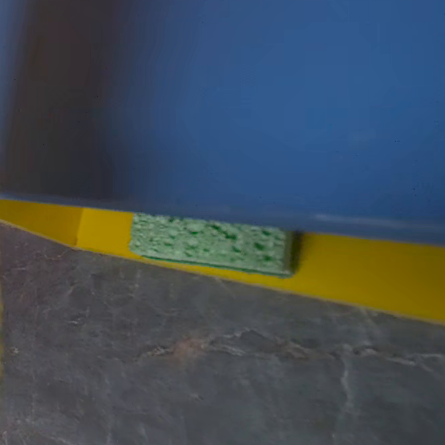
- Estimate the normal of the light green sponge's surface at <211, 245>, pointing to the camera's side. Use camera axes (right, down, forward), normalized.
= x=-0.44, y=-0.16, z=-0.88
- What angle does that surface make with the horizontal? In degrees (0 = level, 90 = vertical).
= 5 degrees
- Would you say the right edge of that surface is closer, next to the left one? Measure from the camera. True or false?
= true
